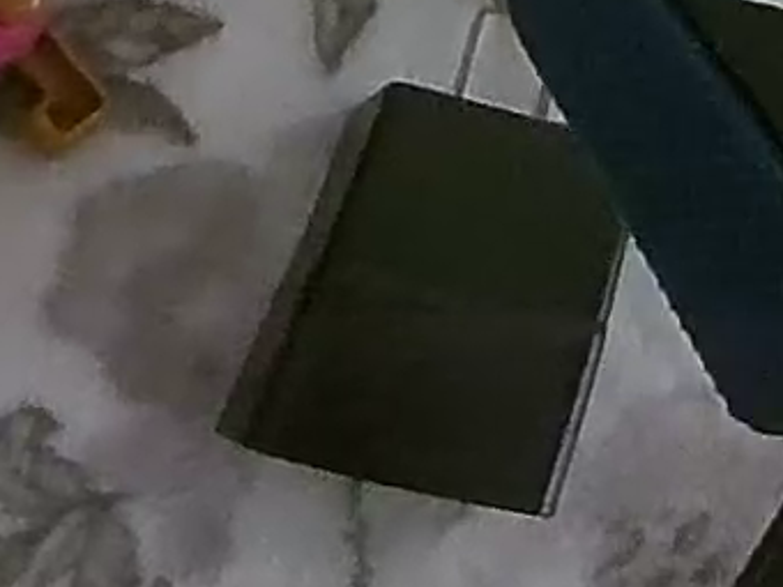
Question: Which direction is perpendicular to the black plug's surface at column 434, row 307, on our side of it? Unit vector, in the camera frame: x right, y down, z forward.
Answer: (0.20, -0.03, -0.98)

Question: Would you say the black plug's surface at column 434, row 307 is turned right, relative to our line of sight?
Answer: yep

